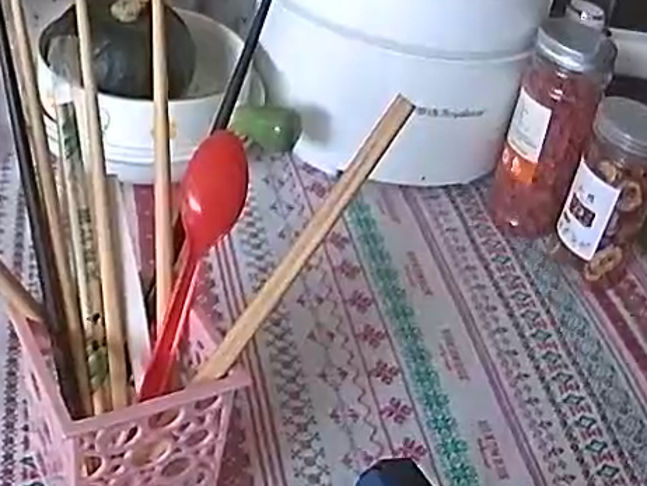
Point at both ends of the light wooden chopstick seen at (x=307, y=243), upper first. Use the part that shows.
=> (x=406, y=98) and (x=202, y=384)
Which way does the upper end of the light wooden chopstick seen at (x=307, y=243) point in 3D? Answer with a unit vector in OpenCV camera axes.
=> [0.58, -0.79, -0.21]
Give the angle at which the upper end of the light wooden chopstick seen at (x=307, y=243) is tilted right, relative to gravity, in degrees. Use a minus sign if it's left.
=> 25
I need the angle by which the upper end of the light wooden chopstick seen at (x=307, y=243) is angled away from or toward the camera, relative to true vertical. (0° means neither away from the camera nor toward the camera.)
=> Away from the camera by 23 degrees.
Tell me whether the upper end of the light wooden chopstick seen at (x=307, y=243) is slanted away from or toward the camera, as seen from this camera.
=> Toward the camera.
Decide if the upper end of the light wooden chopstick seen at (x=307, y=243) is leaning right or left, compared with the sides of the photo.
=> Right.
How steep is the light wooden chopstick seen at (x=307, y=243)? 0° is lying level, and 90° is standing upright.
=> 58 degrees.
